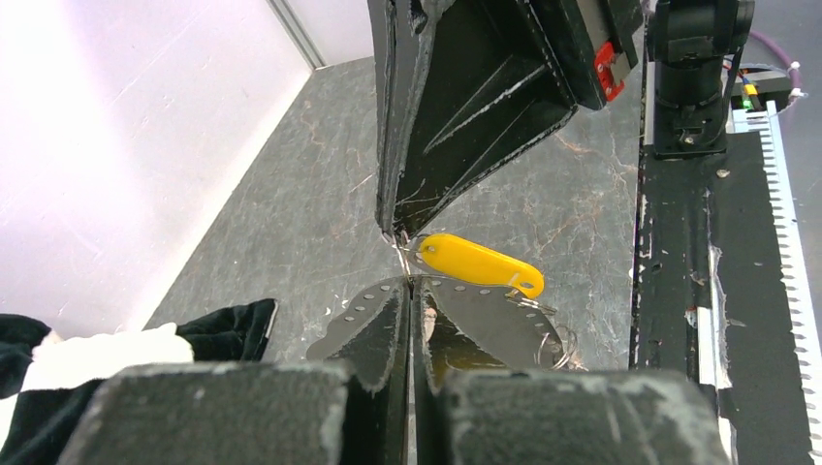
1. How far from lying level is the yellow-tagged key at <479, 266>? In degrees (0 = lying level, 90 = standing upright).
44°
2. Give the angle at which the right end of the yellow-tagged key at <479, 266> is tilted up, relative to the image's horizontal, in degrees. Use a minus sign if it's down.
-16
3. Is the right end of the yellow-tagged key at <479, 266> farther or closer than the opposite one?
Farther
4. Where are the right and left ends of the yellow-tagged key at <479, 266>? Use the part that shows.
<544, 284> and <418, 249>
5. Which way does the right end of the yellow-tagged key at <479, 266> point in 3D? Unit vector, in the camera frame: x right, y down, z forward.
x=0.93, y=0.27, z=0.24
